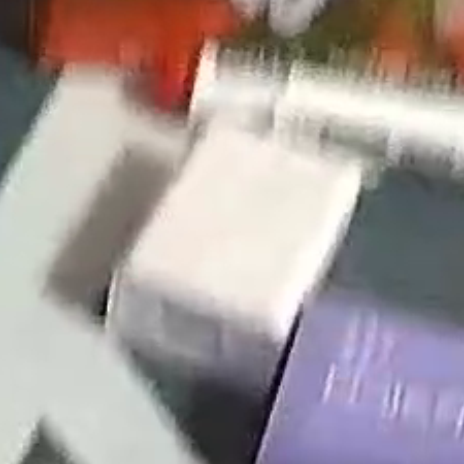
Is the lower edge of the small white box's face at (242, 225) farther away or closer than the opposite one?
closer
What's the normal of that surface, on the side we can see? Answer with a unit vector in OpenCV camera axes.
[0.14, -0.62, -0.77]
